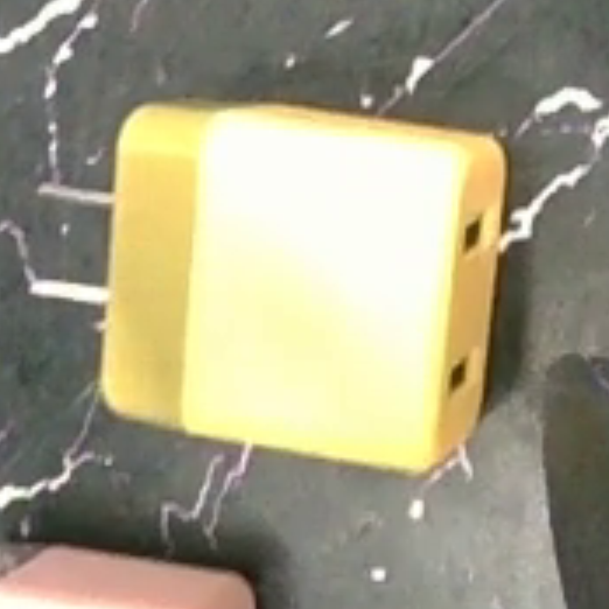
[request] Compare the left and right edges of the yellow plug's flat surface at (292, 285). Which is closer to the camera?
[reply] Right
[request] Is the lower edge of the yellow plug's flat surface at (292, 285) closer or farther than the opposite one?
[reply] Farther
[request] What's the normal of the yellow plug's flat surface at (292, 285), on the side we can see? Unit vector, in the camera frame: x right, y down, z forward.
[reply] x=-0.32, y=0.15, z=-0.94
